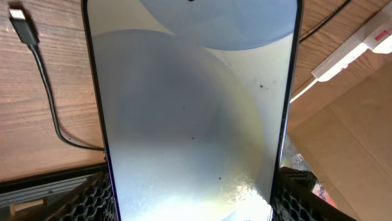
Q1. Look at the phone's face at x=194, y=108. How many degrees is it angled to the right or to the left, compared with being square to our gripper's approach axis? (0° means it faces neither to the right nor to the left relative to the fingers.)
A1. Right by 1°

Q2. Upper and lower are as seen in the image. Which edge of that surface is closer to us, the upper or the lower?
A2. Upper

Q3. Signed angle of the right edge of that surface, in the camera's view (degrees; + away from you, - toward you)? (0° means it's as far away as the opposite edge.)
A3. 1

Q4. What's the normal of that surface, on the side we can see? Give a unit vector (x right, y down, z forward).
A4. x=0.02, y=0.29, z=-0.96

